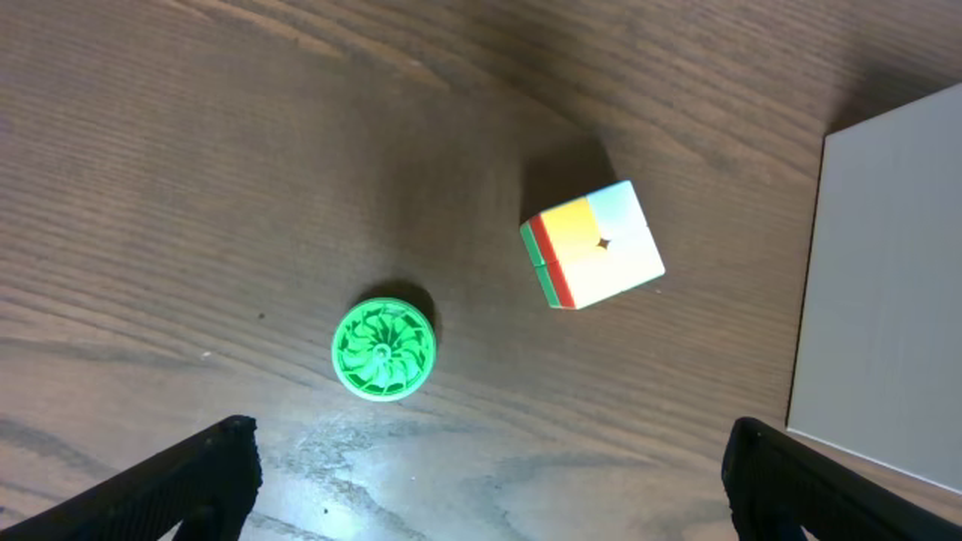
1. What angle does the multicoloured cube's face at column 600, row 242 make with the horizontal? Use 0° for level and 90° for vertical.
1 deg
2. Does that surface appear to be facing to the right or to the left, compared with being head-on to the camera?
to the right
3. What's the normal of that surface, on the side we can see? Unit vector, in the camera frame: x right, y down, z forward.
x=0.10, y=-0.04, z=-0.99
